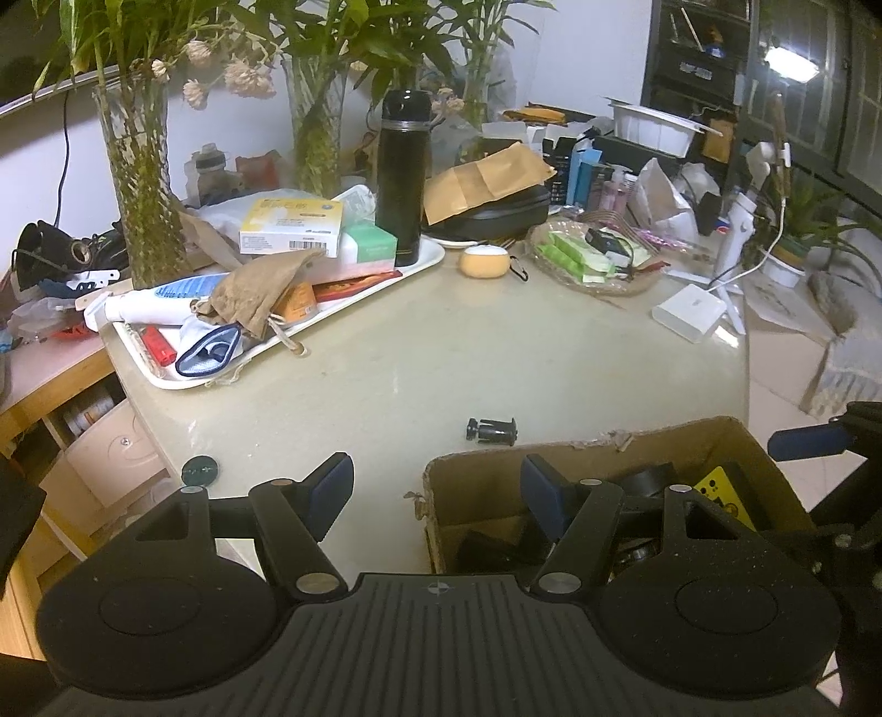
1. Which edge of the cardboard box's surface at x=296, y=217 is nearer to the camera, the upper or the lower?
Lower
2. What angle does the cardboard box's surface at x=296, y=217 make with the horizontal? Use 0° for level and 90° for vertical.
8 degrees
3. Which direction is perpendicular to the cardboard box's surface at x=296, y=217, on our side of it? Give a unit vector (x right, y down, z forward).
x=0.20, y=-0.71, z=-0.67
